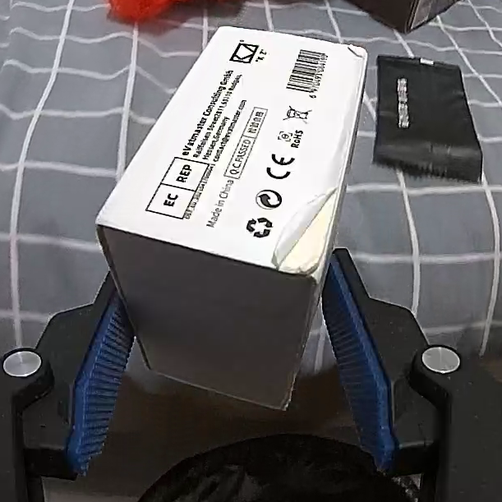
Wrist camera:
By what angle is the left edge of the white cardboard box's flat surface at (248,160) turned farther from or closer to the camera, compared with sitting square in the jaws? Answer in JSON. {"direction": "farther", "degrees": 2}
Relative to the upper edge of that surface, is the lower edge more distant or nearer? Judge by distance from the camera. nearer
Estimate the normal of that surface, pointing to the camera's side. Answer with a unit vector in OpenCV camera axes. x=0.02, y=-0.57, z=-0.82
